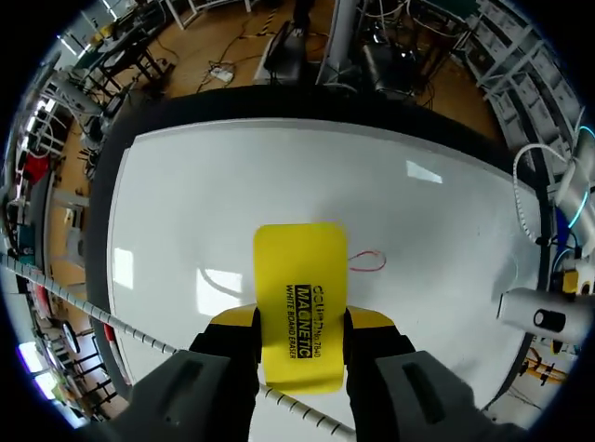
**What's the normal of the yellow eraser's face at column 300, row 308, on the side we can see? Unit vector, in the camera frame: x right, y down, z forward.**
[-0.01, -0.14, -0.99]

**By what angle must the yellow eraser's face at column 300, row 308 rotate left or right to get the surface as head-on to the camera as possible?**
0°

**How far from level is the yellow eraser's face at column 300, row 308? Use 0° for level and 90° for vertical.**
1°

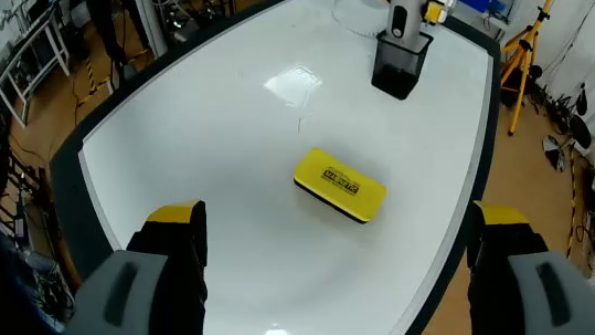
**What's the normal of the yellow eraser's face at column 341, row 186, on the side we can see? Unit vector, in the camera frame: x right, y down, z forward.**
[-0.07, -0.39, -0.92]

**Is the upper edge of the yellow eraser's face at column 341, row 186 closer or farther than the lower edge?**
farther

